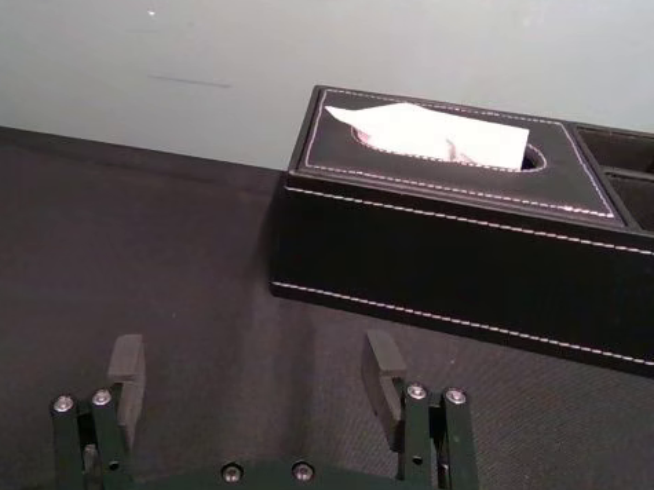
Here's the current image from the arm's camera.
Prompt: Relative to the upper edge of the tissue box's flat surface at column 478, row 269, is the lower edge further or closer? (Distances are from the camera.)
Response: Further.

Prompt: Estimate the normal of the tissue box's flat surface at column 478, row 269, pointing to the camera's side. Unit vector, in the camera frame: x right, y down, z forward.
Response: x=-0.11, y=0.63, z=-0.77

